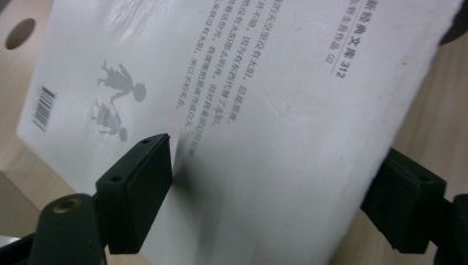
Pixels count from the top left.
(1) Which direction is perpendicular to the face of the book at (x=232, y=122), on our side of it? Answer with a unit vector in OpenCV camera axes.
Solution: [-0.42, -0.08, -0.90]
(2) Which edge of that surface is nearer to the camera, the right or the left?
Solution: right
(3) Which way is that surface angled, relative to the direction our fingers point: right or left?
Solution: left
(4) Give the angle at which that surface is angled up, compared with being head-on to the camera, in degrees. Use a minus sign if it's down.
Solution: 7
